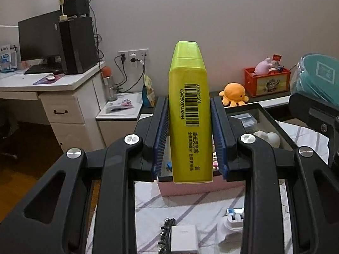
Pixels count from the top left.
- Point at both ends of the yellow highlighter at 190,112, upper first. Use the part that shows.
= 186,41 and 193,182
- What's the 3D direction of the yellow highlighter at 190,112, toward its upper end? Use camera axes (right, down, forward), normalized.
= (0.00, -0.97, 0.24)
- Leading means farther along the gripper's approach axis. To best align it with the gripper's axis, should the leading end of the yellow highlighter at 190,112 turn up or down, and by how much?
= Turn it down by 38°
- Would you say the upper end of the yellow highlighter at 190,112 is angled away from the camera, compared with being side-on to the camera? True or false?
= True
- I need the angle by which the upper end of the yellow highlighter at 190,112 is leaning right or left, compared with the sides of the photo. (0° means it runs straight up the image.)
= Left by 3°
